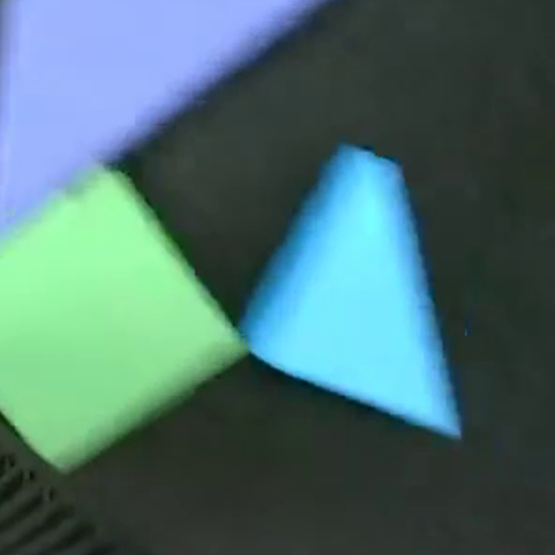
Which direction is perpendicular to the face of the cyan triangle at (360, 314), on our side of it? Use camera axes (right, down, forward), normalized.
[0.36, 0.28, -0.89]

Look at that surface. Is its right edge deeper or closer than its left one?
Deeper

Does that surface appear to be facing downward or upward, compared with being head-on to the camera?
Down

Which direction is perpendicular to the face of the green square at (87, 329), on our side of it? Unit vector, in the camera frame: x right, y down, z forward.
[0.36, 0.24, -0.90]

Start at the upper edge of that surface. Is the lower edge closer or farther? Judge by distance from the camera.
Farther

